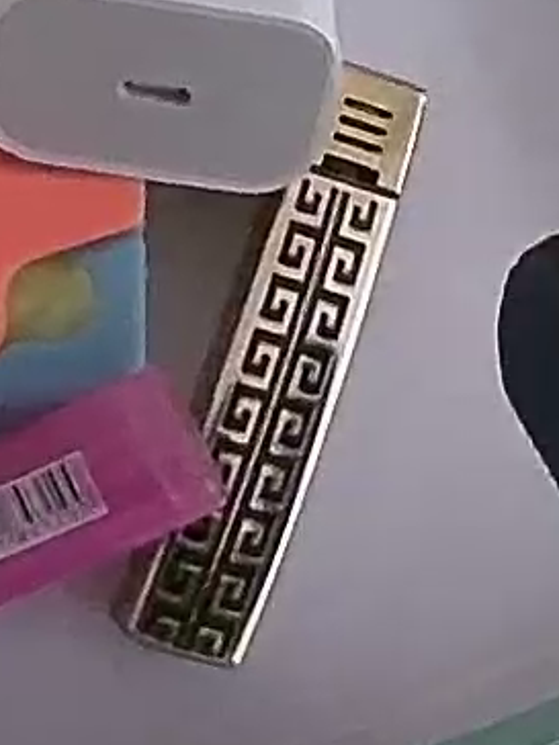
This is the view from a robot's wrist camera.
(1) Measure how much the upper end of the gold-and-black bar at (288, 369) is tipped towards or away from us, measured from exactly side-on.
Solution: 7 degrees away from us
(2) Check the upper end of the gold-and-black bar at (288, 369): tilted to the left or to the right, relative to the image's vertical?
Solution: To the right
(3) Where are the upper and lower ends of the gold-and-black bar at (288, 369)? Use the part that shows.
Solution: (371, 70) and (188, 661)
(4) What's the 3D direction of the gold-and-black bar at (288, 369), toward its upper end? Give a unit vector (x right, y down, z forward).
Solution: (0.27, -0.96, 0.10)
